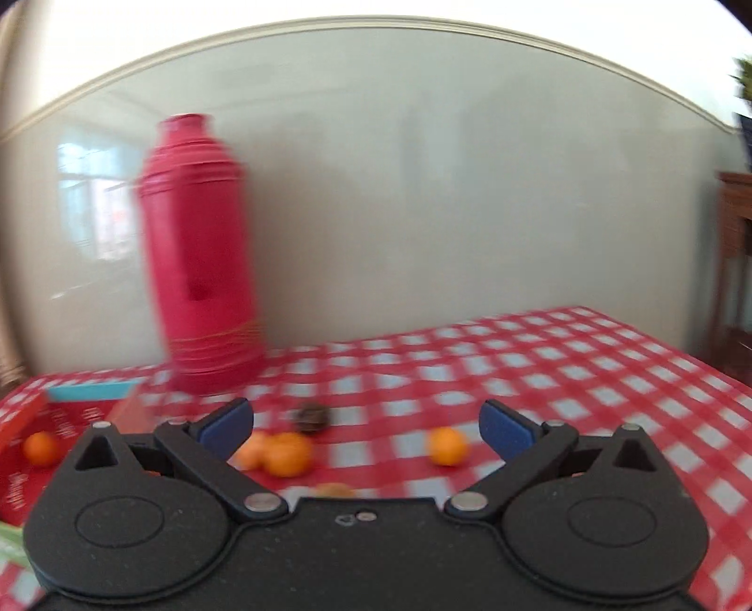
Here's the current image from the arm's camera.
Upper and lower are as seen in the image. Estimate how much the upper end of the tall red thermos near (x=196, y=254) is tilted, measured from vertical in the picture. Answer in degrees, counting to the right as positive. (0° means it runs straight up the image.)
-9
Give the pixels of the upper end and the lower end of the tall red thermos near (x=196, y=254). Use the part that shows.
(x=182, y=114) and (x=228, y=392)
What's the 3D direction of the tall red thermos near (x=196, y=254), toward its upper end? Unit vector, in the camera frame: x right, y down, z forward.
(-0.09, -0.96, -0.28)
